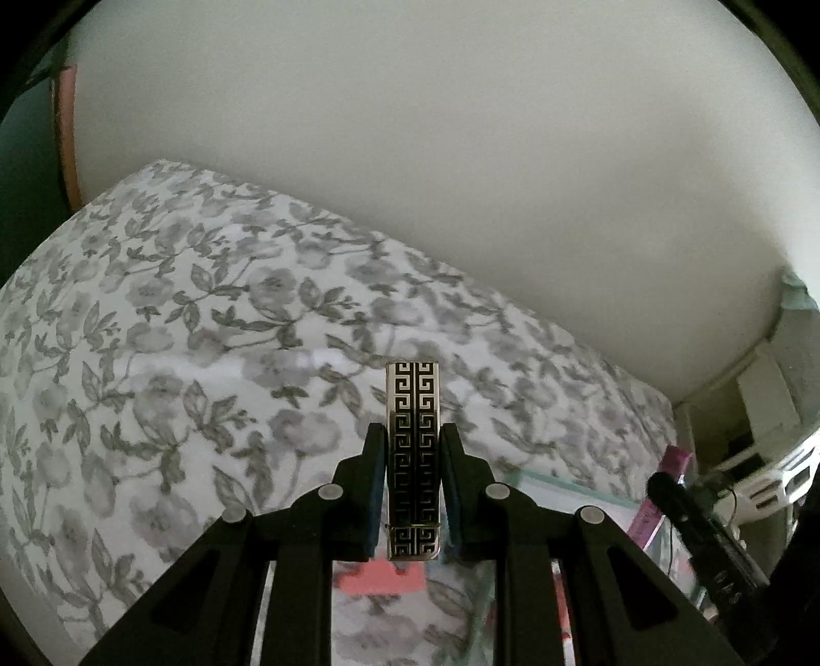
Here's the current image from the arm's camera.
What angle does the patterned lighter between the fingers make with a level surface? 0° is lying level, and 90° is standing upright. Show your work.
Ends: upper (414, 361); lower (413, 560)
Axis, lower to upper (right, down, forward): [0.00, -0.96, 0.29]
Up: [0.31, -0.59, -0.75]
Result: 20°

